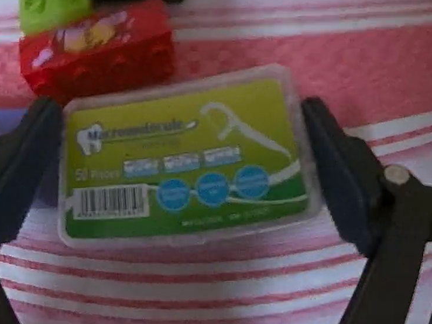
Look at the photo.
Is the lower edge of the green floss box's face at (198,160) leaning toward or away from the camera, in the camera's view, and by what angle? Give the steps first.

Normal (right, down, forward): x=-0.05, y=-0.24, z=-0.97
Result: toward by 15°

